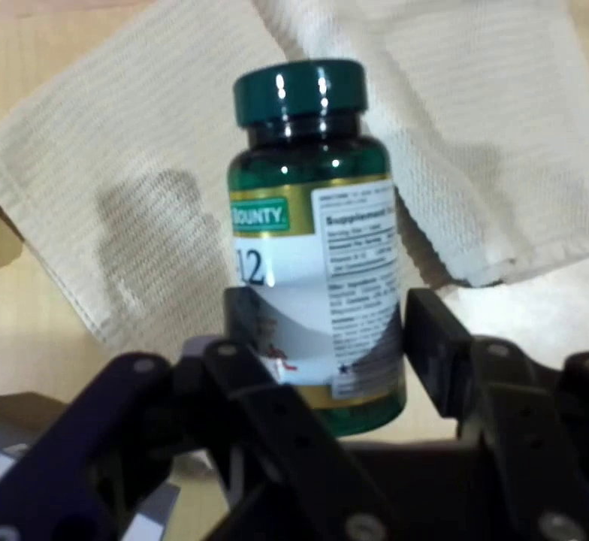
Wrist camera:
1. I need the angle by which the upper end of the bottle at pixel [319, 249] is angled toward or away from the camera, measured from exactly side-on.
toward by 7 degrees
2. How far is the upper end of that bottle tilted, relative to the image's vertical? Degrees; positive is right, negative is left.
-7
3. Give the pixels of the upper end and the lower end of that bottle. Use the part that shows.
[295, 61] and [344, 435]
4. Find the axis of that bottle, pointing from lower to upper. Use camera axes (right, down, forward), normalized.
x=-0.13, y=-0.98, z=-0.13
